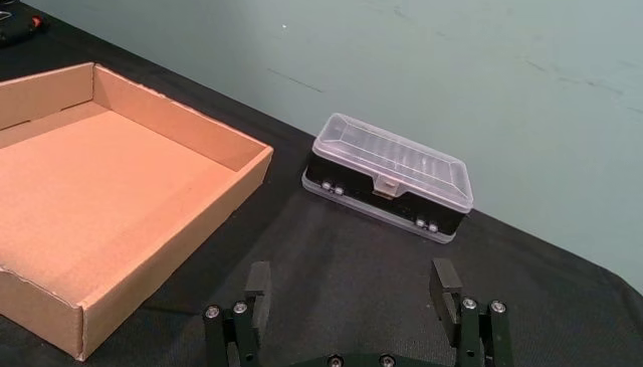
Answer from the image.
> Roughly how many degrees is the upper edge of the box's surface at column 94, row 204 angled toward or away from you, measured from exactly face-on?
49° away.
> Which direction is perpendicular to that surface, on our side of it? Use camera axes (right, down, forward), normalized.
x=0.31, y=-0.78, z=-0.54
